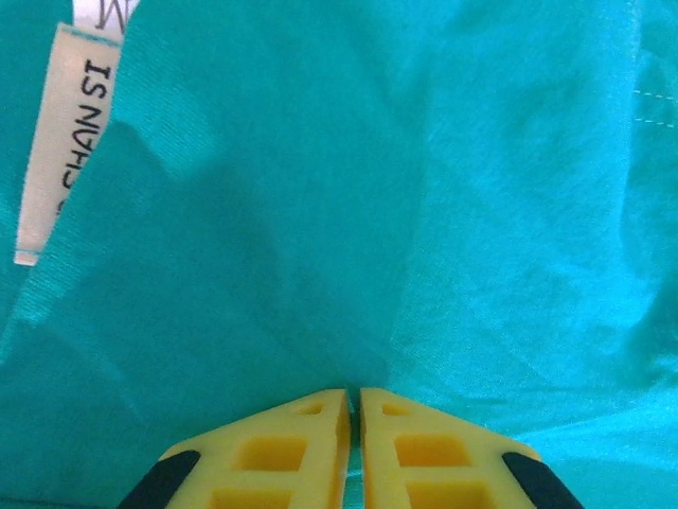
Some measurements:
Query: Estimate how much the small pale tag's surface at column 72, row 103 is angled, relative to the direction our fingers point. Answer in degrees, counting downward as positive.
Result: -15
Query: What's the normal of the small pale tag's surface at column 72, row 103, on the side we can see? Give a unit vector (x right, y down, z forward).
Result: (0.31, 0.16, -0.94)
